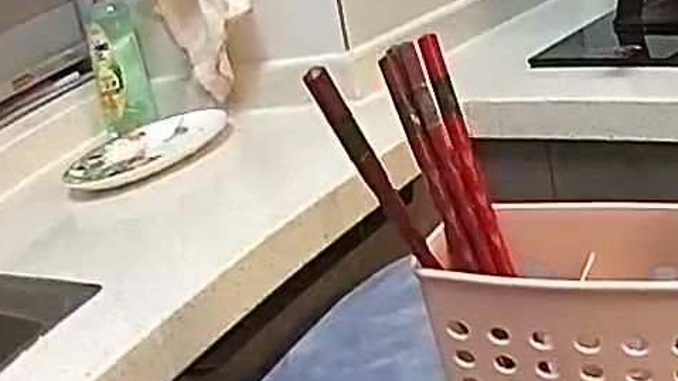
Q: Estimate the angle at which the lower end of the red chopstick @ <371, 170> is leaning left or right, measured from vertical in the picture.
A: right by 31°
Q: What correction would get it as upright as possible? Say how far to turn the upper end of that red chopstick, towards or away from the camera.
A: turn it away from the camera by 15°
